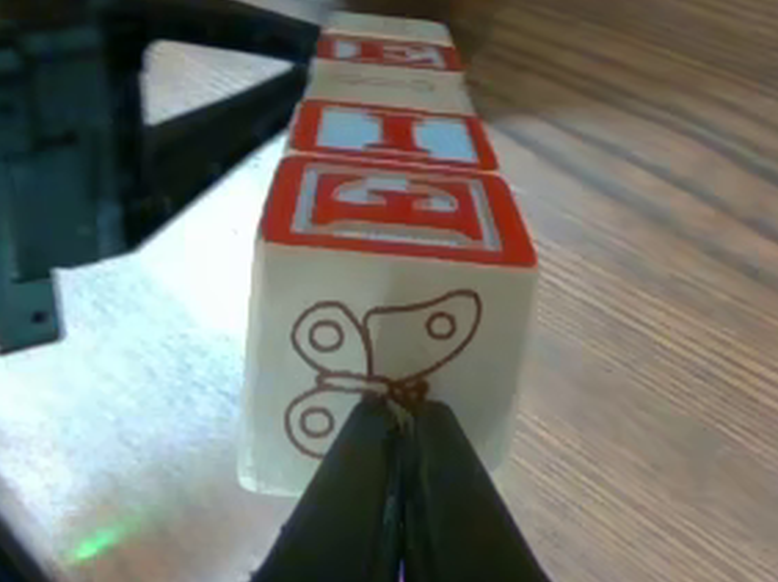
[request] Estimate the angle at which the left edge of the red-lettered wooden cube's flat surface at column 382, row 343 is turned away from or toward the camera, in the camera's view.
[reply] 5° toward the camera.
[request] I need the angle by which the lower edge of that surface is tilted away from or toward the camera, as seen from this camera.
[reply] 25° away from the camera.
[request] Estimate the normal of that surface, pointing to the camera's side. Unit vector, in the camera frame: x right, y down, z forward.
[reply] (0.09, 0.36, -0.93)
